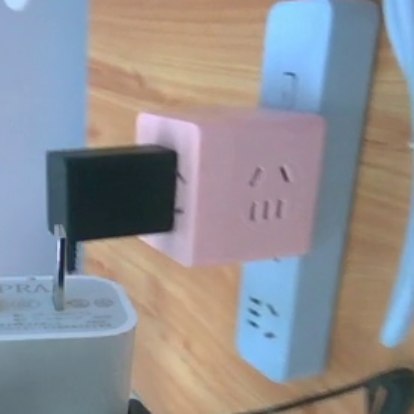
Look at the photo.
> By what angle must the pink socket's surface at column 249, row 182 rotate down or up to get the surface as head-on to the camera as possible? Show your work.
Normal (right, down, forward): x=0.48, y=0.21, z=-0.85
Result: Turn it up by 12°
